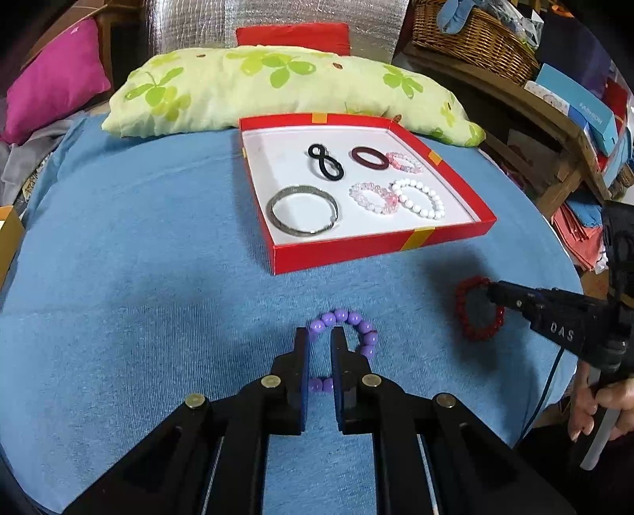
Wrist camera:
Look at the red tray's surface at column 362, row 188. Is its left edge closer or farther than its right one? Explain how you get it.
Normal (right, down, forward): (0.12, -0.61, -0.79)
Result: Closer.

